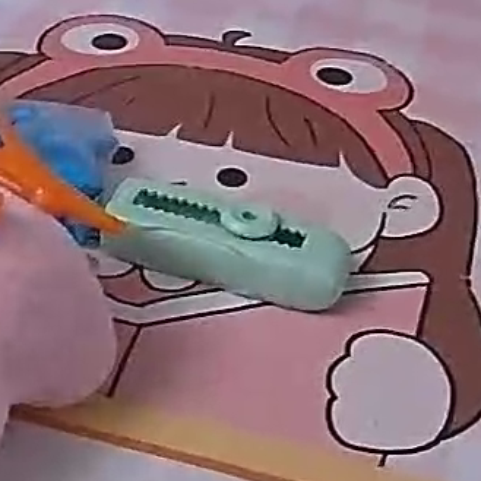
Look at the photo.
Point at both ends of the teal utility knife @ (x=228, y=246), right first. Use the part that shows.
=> (x=353, y=282) and (x=101, y=212)
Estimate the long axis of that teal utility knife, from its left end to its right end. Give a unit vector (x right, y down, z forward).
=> x=0.95, y=0.26, z=-0.18
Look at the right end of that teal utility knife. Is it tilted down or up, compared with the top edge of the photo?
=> Down
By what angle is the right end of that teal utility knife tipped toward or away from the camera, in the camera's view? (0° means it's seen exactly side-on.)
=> 11° toward the camera
